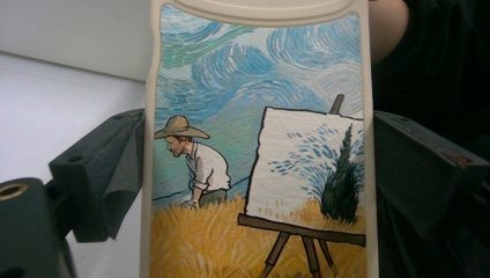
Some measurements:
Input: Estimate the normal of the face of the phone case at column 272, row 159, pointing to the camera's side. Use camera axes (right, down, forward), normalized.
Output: x=0.09, y=-0.04, z=-0.99
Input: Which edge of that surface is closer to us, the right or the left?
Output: Left.
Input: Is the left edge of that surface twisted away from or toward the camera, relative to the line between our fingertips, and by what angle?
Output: Toward by 5°.
